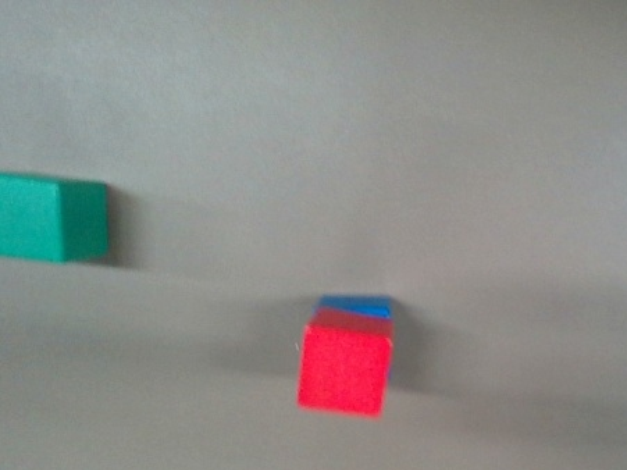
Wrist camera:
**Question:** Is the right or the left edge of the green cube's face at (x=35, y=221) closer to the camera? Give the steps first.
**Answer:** Normal (right, down, forward): (-0.16, 0.08, -0.98)
Result: The right edge

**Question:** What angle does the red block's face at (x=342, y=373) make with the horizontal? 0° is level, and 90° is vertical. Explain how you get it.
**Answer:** Normal (right, down, forward): (-0.17, 0.08, -0.98)
Up: (-0.18, 0.09, -0.98)
Result: 1°

